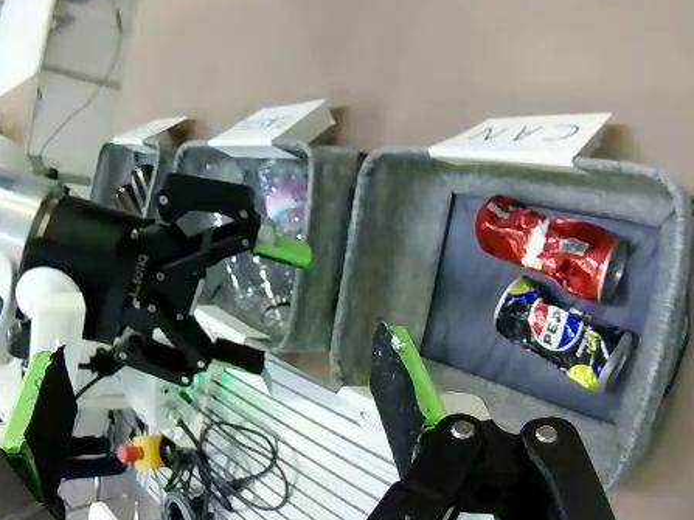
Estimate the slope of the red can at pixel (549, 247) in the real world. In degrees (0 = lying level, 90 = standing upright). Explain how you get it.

Ends: right (621, 277); left (476, 218)
Axis, left to right (right, down, forward): x=0.64, y=0.35, z=-0.69
Up: x=-0.68, y=-0.07, z=-0.73
Result: 3 deg

